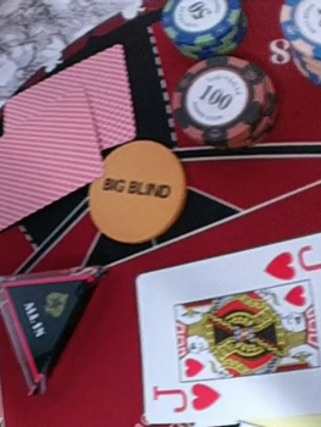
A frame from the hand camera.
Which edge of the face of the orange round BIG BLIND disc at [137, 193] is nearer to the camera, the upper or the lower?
the lower edge
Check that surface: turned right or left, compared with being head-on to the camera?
left
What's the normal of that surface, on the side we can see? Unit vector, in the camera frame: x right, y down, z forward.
(-0.41, -0.27, -0.87)
